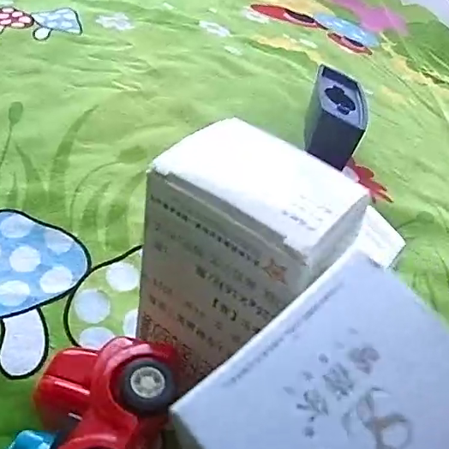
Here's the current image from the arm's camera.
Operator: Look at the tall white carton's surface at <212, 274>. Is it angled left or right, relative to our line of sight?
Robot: Left.
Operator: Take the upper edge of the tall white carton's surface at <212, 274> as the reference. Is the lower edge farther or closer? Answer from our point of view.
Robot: Farther.
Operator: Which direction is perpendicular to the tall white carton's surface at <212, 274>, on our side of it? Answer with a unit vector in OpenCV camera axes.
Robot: [-0.56, 0.40, -0.72]
